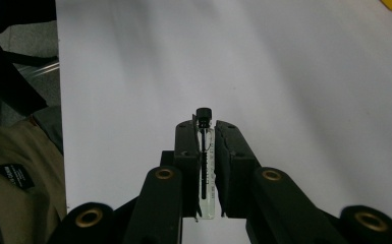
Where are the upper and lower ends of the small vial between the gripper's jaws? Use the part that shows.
column 205, row 108 and column 208, row 219

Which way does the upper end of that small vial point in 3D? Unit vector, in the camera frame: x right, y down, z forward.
x=0.00, y=-0.91, z=0.42

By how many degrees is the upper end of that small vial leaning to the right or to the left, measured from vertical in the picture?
To the left by 1 degree.

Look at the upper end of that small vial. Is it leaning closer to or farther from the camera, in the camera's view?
Farther from the camera.

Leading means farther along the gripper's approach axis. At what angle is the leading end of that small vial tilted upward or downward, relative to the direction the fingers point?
Upward by 47 degrees.

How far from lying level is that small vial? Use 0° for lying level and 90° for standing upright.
2 degrees.

